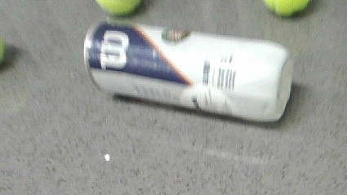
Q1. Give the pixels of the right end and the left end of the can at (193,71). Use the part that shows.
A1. (291,86) and (83,54)

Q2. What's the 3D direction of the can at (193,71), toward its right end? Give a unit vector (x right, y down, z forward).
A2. [0.87, 0.13, -0.47]

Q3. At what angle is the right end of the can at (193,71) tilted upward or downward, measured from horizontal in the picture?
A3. 9° down.

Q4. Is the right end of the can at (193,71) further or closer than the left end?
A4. Closer.

